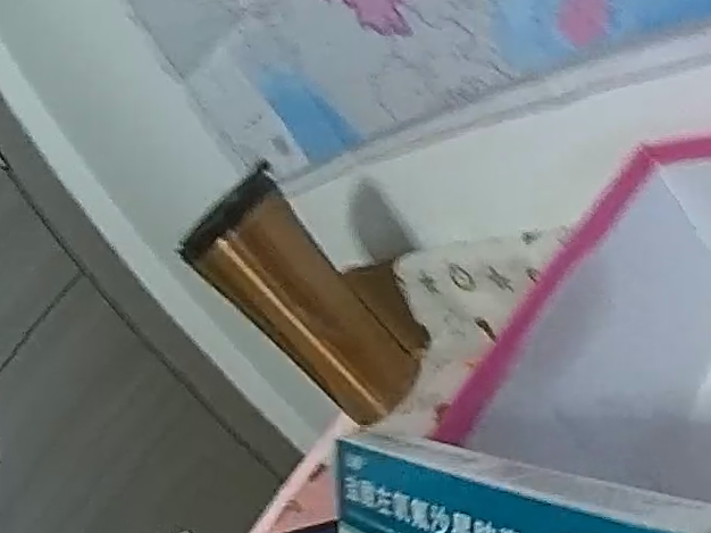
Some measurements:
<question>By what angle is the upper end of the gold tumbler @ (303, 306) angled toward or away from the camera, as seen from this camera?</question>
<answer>19° toward.</answer>
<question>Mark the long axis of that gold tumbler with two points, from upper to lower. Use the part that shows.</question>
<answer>(211, 208) and (400, 401)</answer>
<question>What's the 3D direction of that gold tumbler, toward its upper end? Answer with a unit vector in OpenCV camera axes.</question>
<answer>[-0.65, -0.69, -0.33]</answer>
